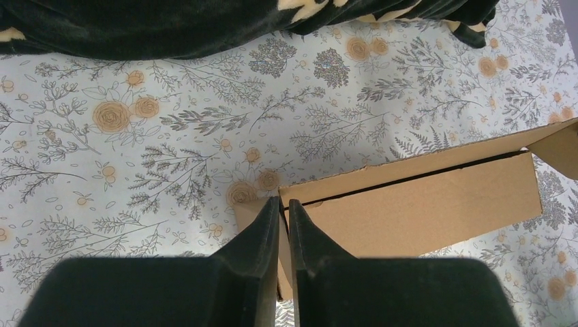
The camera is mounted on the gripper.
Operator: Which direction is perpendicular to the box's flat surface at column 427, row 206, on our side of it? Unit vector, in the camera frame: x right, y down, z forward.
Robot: [0.29, 0.00, -0.96]
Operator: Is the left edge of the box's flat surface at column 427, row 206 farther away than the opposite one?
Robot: No.
